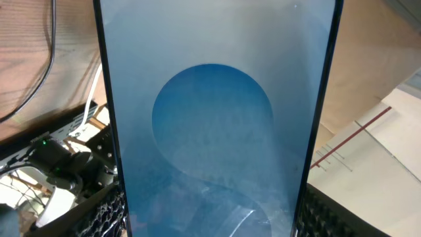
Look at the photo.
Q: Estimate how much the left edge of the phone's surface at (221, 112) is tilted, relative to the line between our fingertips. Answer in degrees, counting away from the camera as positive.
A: 0
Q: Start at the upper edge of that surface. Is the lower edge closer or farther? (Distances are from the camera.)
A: farther
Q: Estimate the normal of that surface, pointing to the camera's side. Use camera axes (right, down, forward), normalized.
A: (-0.01, 0.33, -0.94)
